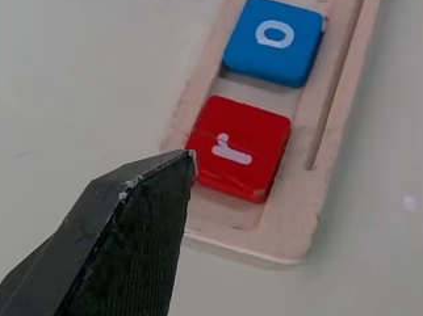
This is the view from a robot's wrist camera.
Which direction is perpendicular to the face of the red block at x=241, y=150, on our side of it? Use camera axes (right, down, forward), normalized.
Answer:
x=-0.13, y=-0.38, z=-0.92
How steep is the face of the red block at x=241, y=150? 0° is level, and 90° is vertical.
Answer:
0°.
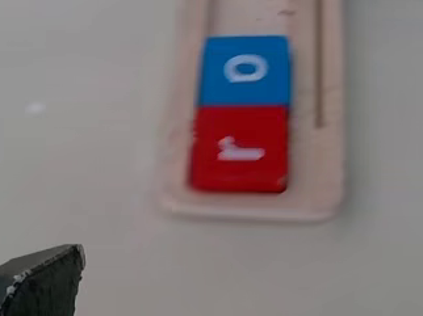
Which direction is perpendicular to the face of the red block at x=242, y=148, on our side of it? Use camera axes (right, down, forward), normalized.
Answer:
x=-0.13, y=-0.53, z=-0.84
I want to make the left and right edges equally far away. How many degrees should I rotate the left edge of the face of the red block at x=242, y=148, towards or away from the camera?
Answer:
Turn it towards the camera by 5°.
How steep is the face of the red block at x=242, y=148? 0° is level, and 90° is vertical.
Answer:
1°.
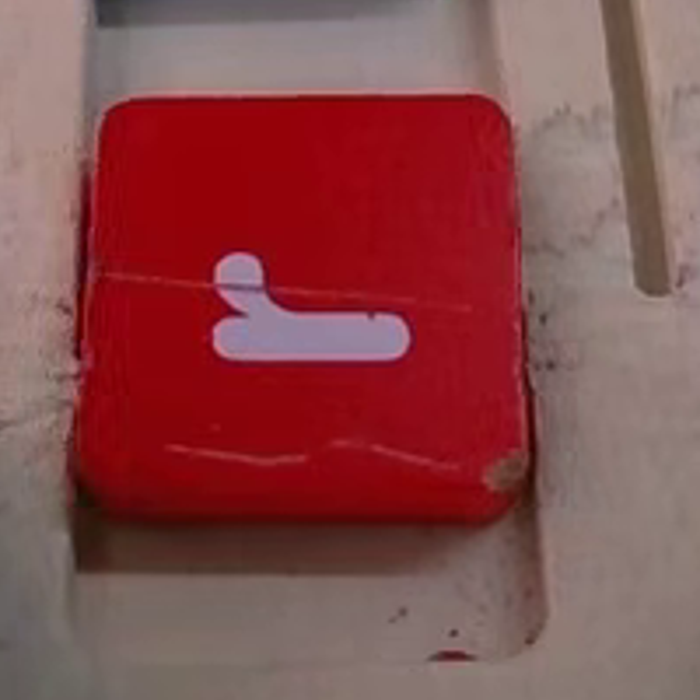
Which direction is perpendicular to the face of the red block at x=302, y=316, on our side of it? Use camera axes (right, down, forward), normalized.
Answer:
x=0.03, y=-0.35, z=-0.94
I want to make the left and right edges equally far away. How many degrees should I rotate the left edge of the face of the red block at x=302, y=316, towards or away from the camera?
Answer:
0°.
